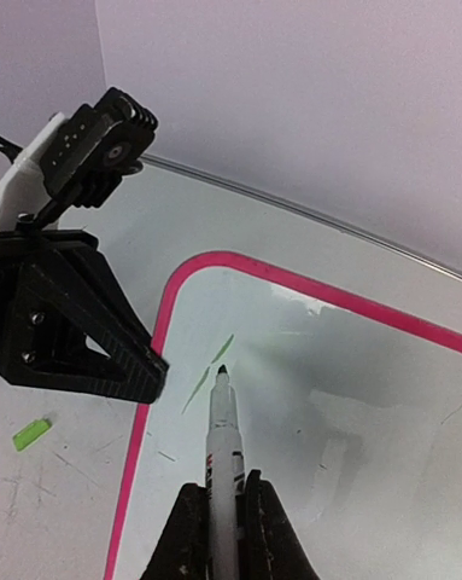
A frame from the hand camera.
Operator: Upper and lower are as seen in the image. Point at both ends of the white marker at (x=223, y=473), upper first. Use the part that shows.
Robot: (x=221, y=366) and (x=225, y=579)
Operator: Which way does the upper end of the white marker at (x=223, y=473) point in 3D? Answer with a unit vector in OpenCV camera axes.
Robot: x=-0.03, y=-0.32, z=0.95
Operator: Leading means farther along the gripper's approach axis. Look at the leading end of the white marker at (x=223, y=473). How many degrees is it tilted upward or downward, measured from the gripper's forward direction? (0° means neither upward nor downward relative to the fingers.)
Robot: Down by 7 degrees.
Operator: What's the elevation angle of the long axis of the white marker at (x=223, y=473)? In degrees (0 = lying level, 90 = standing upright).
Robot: 28 degrees.
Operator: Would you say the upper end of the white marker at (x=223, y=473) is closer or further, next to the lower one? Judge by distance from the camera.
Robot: Further.
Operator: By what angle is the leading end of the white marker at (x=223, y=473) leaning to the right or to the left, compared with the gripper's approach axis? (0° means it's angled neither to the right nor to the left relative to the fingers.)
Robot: Left by 1 degree.
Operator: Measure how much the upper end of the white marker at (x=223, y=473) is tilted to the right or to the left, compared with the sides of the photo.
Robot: Left by 1 degree.
